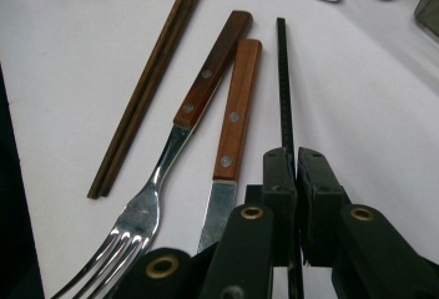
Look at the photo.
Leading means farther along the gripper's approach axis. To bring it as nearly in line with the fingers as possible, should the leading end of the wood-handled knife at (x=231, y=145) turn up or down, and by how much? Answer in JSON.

{"turn": "down", "degrees": 51}

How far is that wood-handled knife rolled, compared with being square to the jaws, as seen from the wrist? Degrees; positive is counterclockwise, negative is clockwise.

-10

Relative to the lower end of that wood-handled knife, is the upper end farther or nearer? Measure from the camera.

farther

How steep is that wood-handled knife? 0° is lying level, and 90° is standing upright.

4°

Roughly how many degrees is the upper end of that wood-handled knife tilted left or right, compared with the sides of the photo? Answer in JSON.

{"direction": "right", "degrees": 11}

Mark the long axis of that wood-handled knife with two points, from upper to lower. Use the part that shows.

(x=252, y=39) and (x=210, y=252)

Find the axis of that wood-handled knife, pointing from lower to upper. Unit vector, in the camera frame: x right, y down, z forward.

(0.19, -0.92, 0.33)

